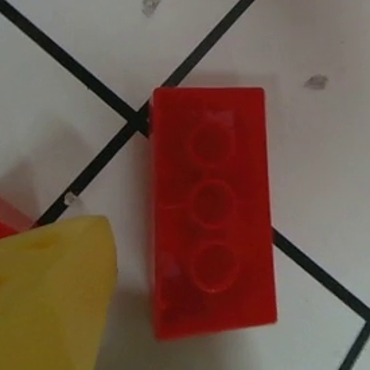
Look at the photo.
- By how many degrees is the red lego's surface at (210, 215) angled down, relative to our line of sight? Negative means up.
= 3
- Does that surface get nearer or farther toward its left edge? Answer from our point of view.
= nearer
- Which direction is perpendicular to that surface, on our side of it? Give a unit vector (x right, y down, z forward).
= (0.11, 0.00, -0.99)
